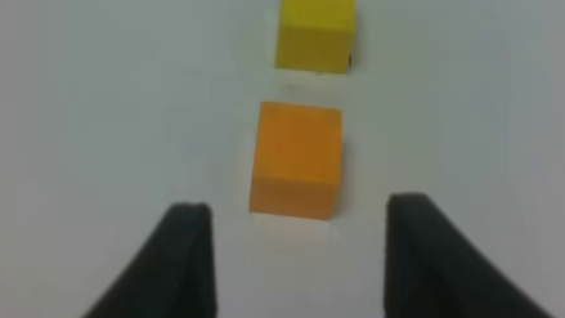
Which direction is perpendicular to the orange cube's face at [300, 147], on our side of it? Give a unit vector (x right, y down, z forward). (0.07, -0.39, -0.92)
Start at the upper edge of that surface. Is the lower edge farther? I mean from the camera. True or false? False
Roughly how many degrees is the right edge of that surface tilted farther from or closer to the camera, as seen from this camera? 6 degrees farther
